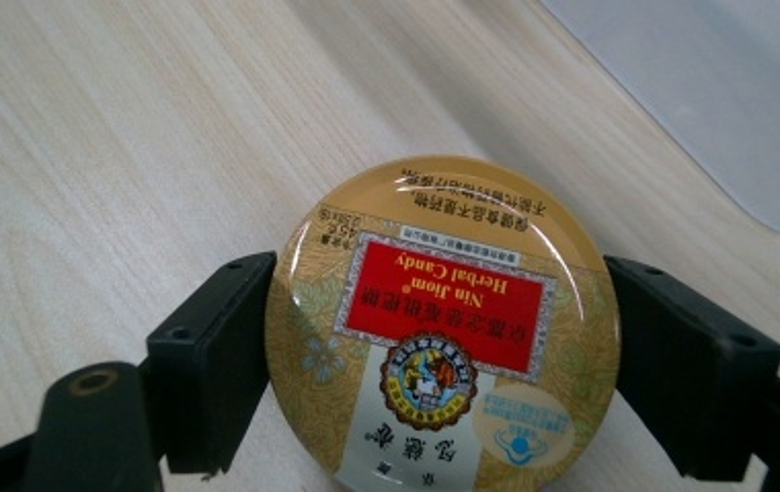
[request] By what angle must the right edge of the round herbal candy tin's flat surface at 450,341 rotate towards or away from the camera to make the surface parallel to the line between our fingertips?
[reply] 0 degrees.
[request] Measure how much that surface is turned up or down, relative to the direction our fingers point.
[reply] 30 degrees up.
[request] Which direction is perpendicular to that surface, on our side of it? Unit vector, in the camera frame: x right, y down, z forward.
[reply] (0.00, -0.21, -0.98)
